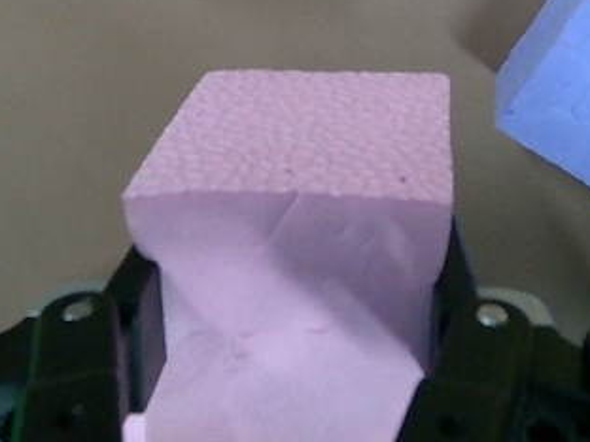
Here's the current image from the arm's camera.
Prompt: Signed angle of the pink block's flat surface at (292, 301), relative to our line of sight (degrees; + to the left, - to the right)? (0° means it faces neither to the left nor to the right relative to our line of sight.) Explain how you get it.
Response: Normal (right, down, forward): [-0.14, 0.51, -0.85]
Result: 10

